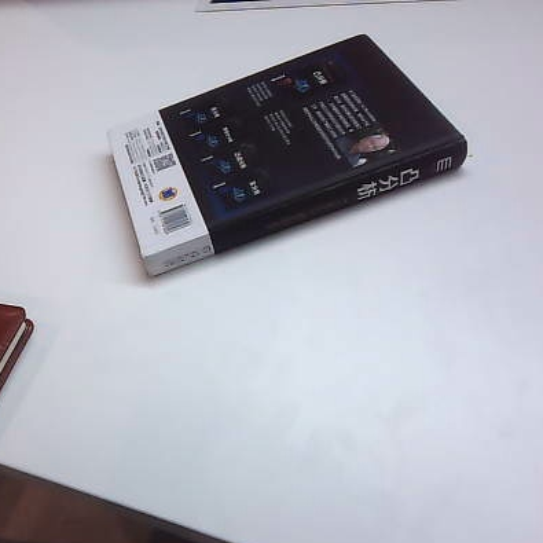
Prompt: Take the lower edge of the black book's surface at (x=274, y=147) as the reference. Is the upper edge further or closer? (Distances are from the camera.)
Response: Further

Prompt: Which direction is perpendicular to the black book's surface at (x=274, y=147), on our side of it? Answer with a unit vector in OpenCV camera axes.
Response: [-0.12, -0.65, -0.75]

